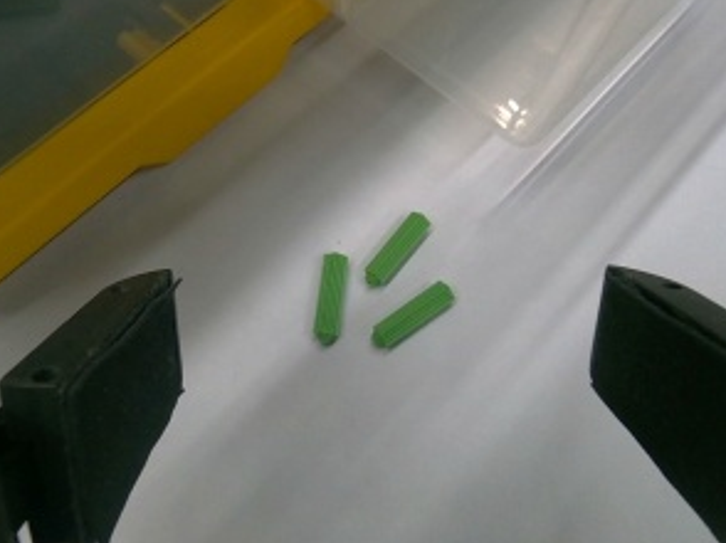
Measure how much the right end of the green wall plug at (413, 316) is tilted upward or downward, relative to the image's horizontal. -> up by 35 degrees
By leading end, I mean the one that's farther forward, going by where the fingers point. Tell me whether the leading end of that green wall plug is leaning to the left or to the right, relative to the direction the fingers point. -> right
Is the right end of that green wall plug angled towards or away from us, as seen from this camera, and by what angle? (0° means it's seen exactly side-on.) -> away by 14 degrees
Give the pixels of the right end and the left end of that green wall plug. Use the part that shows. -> (451, 290) and (375, 343)
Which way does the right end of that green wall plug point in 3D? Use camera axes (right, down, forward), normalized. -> (0.81, -0.54, 0.21)
